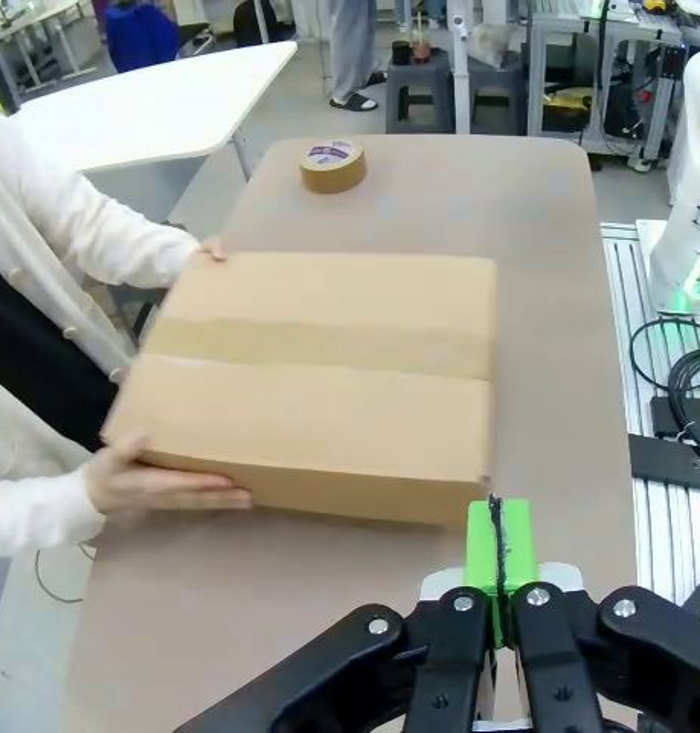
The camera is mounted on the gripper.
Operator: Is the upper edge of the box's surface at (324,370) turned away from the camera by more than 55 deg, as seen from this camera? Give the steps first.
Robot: Normal (right, down, forward): [-0.17, -0.58, -0.80]
Result: No
